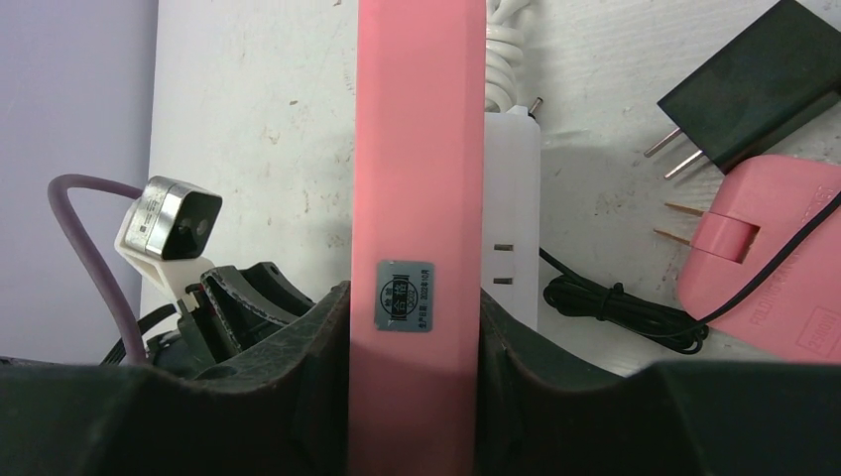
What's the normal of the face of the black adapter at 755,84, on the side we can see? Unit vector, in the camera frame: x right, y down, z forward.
(-0.66, -0.05, -0.75)

